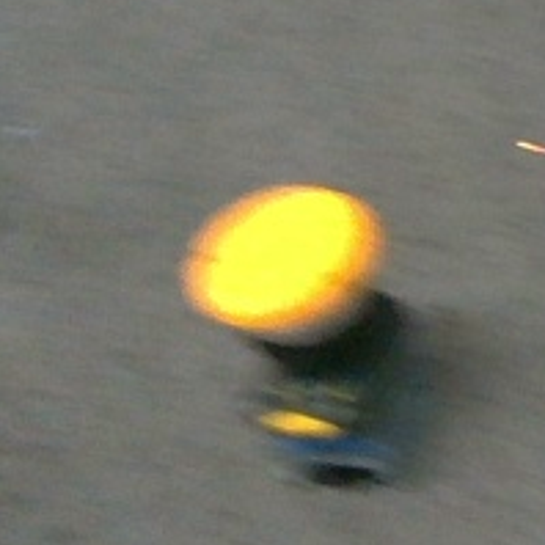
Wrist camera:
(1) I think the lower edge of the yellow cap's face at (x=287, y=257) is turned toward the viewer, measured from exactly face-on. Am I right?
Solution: yes
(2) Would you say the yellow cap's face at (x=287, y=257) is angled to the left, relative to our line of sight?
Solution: yes
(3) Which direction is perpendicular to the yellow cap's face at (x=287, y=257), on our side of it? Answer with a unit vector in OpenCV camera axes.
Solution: [-0.27, -0.60, -0.75]
